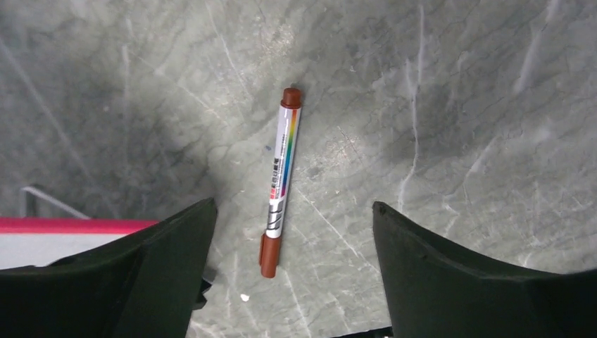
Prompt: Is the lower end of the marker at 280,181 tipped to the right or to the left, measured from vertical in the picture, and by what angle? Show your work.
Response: Ends: lower 266,277; upper 294,88
Result: Left by 8 degrees

